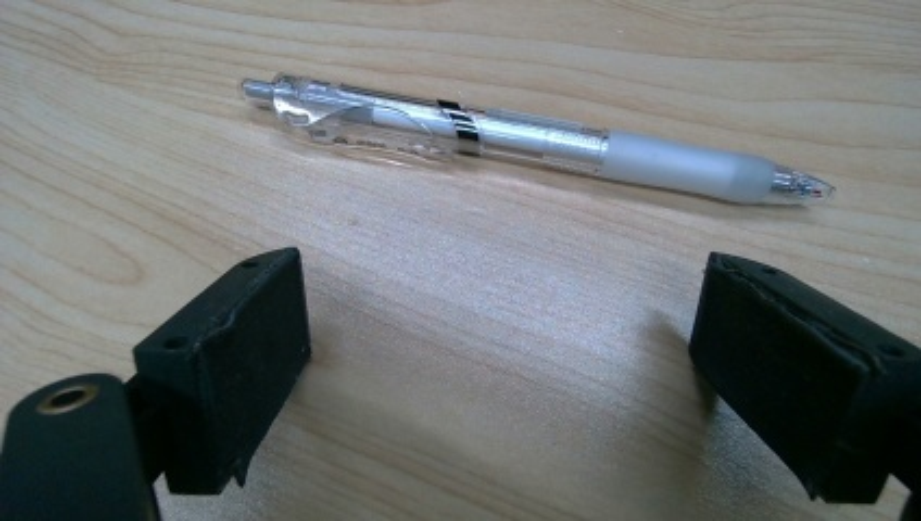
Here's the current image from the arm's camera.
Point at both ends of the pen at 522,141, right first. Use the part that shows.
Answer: 833,189 and 241,100
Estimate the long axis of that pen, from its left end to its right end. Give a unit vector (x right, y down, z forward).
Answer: [0.98, 0.18, -0.11]
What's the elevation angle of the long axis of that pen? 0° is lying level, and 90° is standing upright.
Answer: 1°.
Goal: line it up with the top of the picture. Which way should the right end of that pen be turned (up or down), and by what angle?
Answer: Turn it 9° up.
